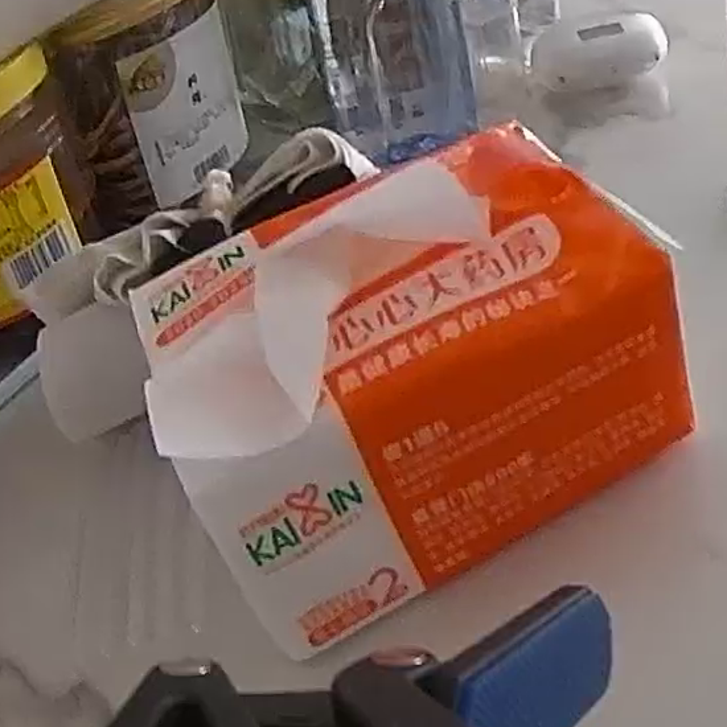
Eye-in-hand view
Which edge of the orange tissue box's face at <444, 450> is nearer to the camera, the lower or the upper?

upper

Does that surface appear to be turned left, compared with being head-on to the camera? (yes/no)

no

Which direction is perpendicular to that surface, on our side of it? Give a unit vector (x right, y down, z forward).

[0.33, 0.49, -0.80]

